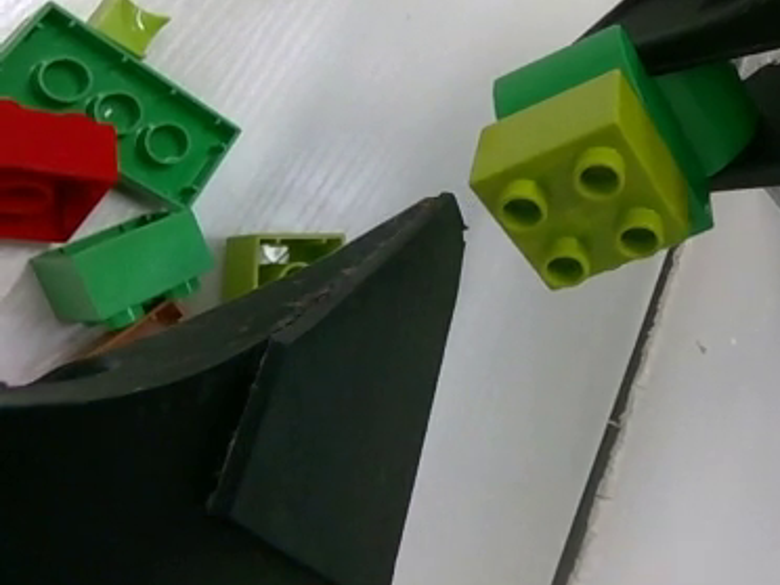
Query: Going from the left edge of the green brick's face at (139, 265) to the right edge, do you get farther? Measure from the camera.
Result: Yes.
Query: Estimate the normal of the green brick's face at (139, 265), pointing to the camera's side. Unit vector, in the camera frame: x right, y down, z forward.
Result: x=0.56, y=-0.01, z=-0.83
